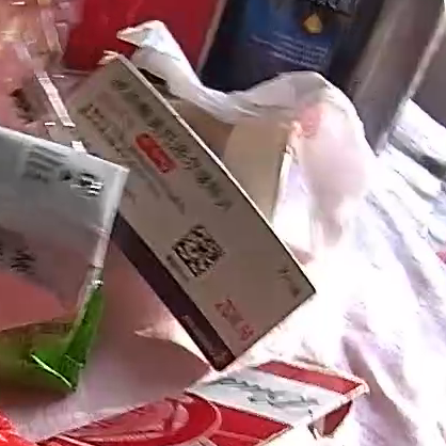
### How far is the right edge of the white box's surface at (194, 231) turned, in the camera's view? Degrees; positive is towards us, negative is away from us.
-7

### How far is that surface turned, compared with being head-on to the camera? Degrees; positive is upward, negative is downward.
1

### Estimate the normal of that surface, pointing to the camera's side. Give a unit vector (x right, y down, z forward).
[0.16, -0.02, -0.99]

